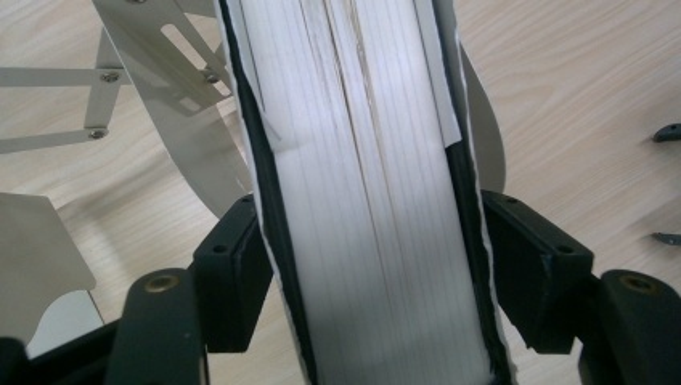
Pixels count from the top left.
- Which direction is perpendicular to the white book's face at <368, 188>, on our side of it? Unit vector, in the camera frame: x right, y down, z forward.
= x=0.08, y=0.00, z=-1.00
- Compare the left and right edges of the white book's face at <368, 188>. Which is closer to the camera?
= Left
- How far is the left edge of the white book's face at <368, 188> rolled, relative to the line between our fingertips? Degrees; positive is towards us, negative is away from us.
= 4
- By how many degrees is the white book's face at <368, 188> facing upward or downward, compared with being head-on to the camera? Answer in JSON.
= {"direction": "none", "degrees": 0}
